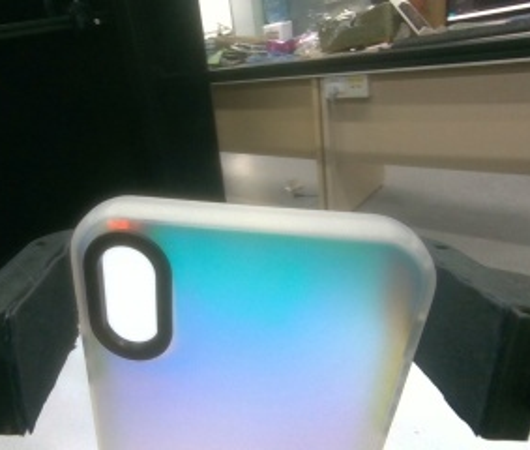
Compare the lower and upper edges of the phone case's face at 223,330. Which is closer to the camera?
the upper edge
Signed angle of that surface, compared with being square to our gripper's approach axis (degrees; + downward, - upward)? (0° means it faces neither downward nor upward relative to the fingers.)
4
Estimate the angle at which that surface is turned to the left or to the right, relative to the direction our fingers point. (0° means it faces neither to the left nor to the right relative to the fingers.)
6 deg to the left
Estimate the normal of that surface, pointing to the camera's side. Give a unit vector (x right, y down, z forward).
(0.06, 0.35, -0.94)
